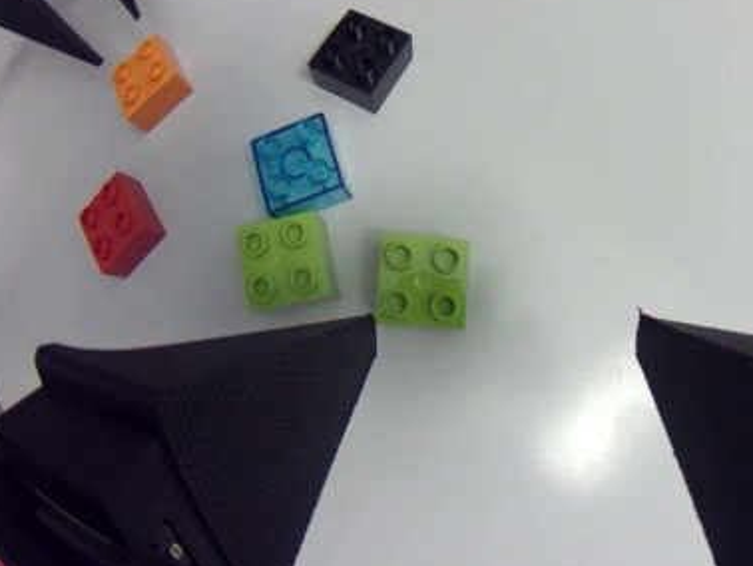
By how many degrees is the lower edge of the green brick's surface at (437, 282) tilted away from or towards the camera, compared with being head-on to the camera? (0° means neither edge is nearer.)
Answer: 4° towards the camera
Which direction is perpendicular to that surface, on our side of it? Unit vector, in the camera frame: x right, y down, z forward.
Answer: [-0.14, -0.07, -0.99]
